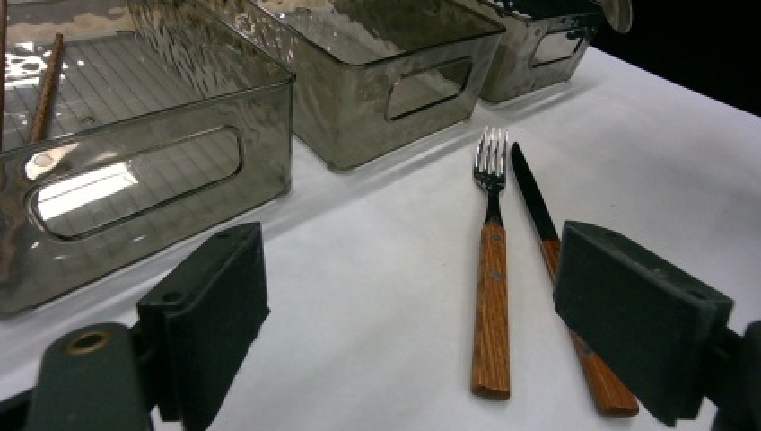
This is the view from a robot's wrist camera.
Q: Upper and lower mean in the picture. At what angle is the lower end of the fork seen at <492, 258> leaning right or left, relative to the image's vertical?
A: 0°
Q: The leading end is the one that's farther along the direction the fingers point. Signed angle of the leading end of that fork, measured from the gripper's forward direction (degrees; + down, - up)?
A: -24
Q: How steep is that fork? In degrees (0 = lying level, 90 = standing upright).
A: 3°
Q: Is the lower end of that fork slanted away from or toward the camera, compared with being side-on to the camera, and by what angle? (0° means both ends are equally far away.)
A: 50° toward the camera
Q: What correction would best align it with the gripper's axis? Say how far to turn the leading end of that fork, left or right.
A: turn it 13° left
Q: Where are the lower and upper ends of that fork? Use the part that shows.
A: <491, 398> and <492, 128>
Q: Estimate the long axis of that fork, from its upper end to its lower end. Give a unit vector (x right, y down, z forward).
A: [-0.21, 0.64, -0.73]
